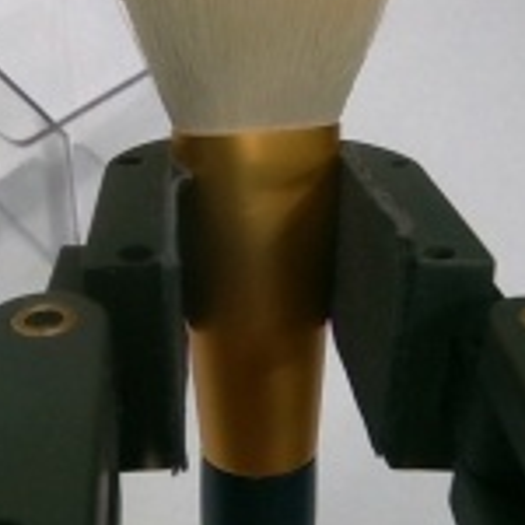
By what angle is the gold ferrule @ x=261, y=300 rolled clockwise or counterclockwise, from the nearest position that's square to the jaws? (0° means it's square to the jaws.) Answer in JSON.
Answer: {"direction": "clockwise", "degrees": 1}
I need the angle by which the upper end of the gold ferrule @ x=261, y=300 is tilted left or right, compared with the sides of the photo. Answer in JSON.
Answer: {"direction": "right", "degrees": 2}
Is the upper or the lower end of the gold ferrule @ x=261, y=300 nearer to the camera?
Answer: the upper end
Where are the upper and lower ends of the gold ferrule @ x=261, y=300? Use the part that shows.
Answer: x=265, y=127 and x=256, y=474
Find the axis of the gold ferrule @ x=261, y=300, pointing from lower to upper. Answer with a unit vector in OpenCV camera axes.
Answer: [0.03, -0.99, -0.14]
